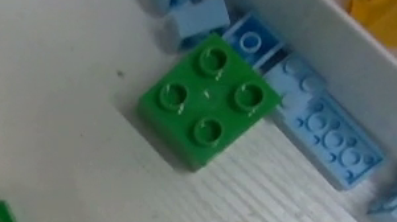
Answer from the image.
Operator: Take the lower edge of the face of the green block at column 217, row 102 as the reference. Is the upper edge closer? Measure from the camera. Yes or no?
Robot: No
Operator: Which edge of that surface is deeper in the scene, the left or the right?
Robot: Right
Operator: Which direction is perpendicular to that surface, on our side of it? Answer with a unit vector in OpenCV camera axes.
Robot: (0.14, -0.23, -0.96)
